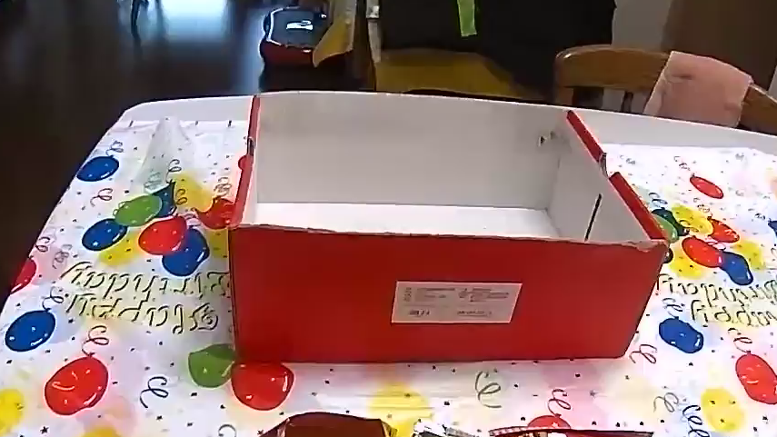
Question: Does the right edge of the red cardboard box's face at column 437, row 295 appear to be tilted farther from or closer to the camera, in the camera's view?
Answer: farther

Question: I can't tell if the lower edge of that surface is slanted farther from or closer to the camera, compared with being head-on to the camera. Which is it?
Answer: farther

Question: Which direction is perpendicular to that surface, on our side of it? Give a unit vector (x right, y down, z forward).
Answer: [0.09, 0.58, -0.81]

